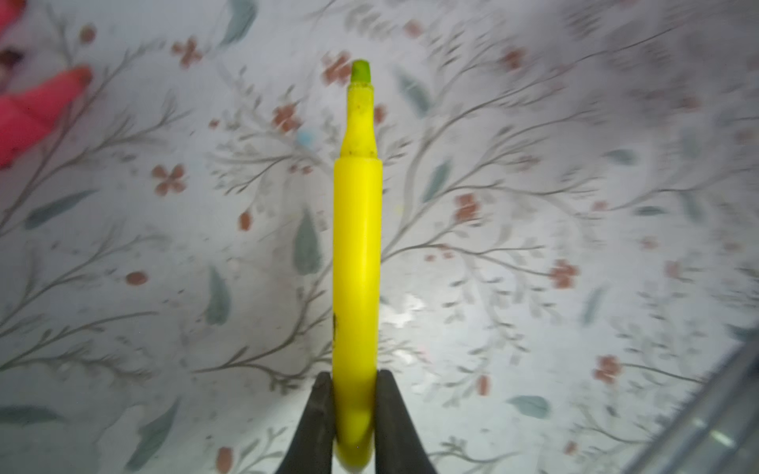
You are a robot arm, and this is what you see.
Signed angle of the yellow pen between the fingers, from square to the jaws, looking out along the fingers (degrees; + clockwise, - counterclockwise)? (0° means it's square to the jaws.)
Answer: 1
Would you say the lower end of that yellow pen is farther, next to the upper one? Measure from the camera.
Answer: yes
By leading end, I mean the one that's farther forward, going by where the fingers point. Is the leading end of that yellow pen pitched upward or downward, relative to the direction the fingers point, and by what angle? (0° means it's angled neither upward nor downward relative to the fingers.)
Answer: up by 69 degrees
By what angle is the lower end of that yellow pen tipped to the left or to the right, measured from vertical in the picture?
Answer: left by 1 degree
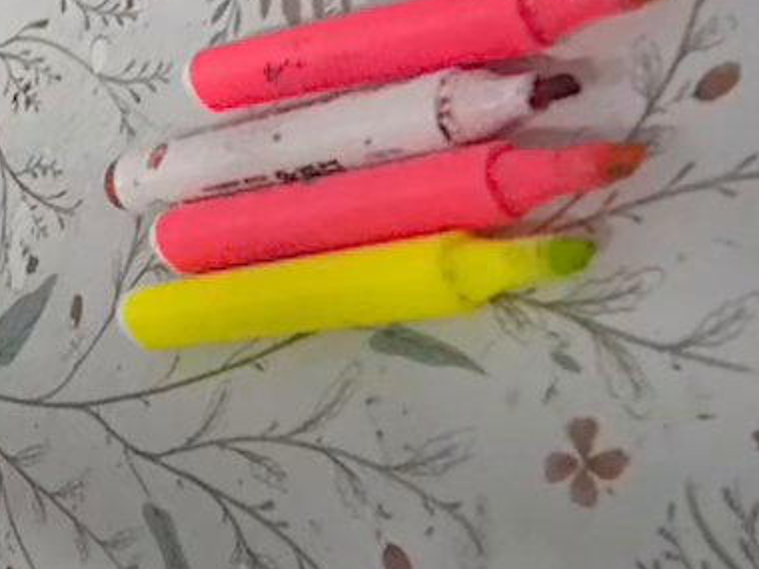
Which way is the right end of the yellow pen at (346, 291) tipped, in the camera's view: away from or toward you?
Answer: toward
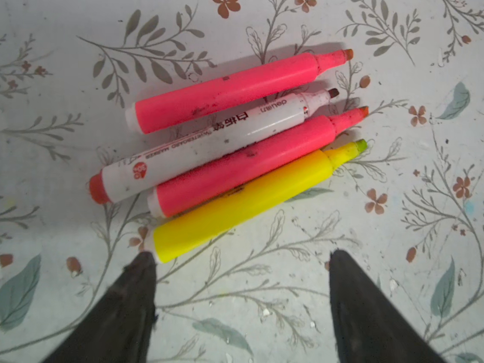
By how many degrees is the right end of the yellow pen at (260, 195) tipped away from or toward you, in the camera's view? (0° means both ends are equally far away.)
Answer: away by 7 degrees
